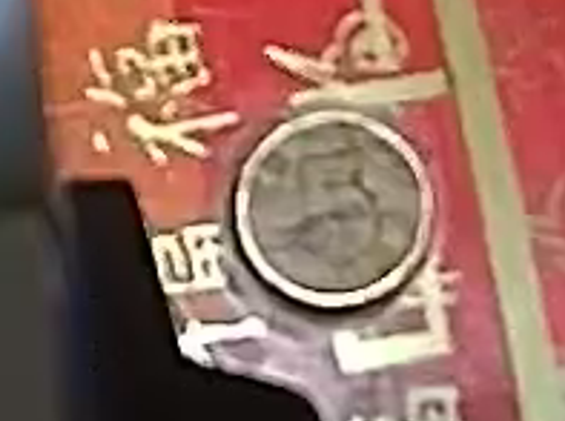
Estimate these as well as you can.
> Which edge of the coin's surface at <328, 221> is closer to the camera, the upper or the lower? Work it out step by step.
Normal (right, down, forward): x=0.11, y=-0.24, z=-0.96
Result: lower
